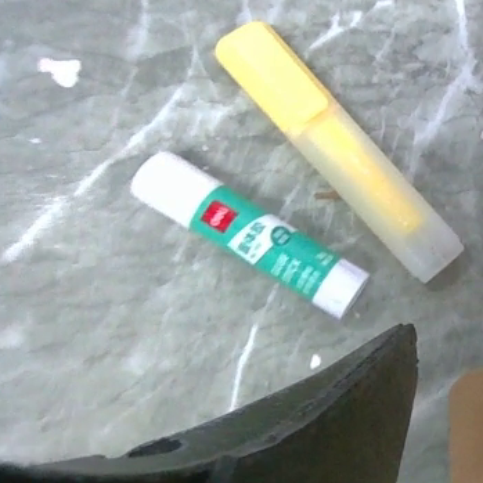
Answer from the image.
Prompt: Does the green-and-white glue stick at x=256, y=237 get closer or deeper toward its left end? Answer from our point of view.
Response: Deeper.

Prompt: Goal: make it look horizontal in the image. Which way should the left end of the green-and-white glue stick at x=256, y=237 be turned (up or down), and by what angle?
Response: Turn it down by 31 degrees.

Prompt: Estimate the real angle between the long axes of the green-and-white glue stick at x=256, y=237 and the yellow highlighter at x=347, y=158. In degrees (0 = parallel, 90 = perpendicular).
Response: 17 degrees.

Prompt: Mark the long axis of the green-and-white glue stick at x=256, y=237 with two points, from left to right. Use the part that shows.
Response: x=139, y=167 and x=357, y=297

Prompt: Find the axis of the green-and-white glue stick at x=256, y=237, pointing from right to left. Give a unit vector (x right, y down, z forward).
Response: (-0.81, -0.53, 0.26)

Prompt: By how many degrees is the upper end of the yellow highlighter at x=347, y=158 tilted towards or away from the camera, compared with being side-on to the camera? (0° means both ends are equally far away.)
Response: Away by 13 degrees.

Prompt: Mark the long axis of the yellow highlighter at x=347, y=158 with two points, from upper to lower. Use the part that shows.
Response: x=234, y=28 and x=443, y=268

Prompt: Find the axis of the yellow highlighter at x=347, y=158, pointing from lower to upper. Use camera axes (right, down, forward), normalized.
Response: (-0.62, -0.76, 0.21)

